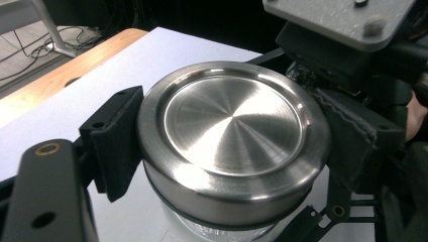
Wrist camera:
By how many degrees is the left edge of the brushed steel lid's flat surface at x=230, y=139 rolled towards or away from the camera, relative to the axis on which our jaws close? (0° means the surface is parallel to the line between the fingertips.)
1 deg towards the camera

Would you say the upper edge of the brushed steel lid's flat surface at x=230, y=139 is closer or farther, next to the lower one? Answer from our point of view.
farther

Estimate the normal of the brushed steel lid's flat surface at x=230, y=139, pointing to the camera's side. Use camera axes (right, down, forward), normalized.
x=0.02, y=-0.66, z=-0.75

